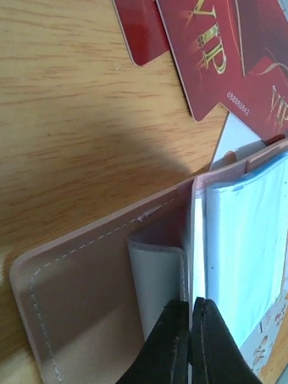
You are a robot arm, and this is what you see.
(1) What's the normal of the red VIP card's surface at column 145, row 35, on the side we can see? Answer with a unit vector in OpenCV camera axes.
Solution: x=0.71, y=0.22, z=-0.67
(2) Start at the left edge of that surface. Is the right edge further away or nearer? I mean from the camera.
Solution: further away
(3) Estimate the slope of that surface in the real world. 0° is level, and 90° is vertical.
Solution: 0 degrees
